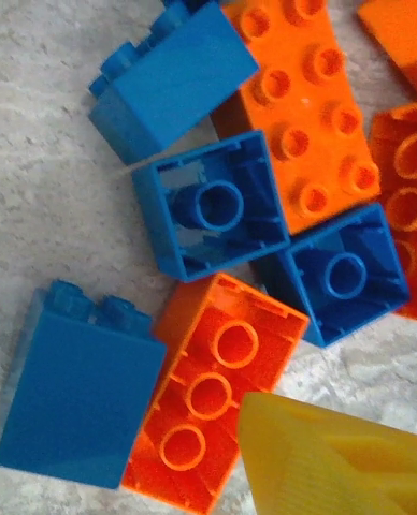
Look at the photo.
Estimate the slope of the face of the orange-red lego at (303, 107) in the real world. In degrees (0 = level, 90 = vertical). 1 degree.
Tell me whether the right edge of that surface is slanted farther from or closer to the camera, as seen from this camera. Farther.
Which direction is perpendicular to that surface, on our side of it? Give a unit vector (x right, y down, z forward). x=0.42, y=0.10, z=-0.90
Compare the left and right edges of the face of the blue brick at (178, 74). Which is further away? Right.
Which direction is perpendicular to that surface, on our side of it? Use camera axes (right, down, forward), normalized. x=0.41, y=0.10, z=-0.91
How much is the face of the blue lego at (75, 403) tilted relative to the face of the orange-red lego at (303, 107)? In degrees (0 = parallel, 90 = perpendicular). 3 degrees.
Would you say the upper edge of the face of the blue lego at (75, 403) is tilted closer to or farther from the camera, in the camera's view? Closer.
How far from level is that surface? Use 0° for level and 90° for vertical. 2 degrees.
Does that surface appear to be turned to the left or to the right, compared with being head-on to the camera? Right.
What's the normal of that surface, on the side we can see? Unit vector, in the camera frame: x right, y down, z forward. x=0.46, y=0.12, z=-0.88
